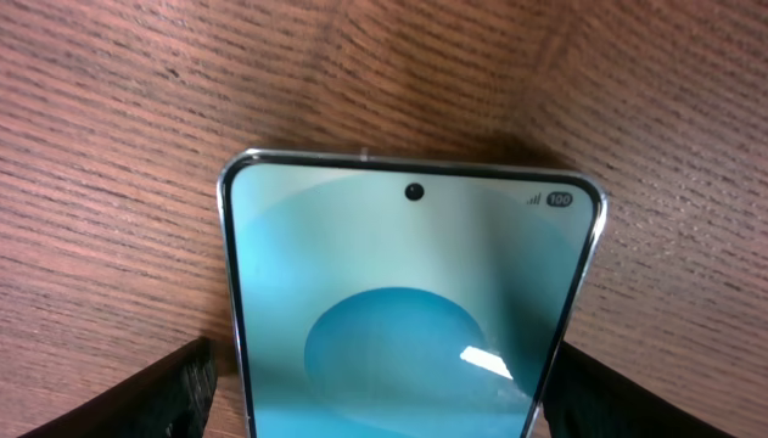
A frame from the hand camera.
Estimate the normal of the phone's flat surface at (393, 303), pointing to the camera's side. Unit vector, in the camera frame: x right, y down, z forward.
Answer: [0.01, 0.39, -0.92]
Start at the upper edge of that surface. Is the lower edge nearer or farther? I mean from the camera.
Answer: farther
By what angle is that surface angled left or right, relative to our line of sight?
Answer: 2° right
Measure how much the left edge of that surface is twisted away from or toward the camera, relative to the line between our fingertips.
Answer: 0°
